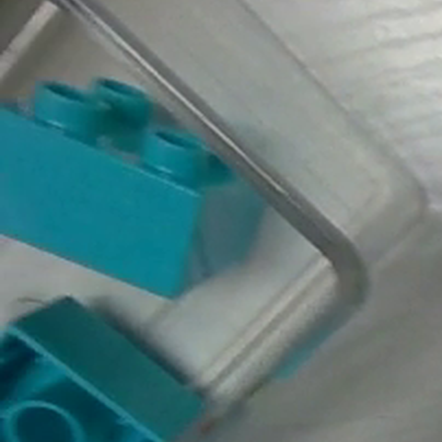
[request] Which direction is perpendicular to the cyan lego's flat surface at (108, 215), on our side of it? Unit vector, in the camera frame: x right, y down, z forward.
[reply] (-0.38, 0.16, -0.91)
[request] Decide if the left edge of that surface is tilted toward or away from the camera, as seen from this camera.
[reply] away
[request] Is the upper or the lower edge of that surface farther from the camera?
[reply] lower
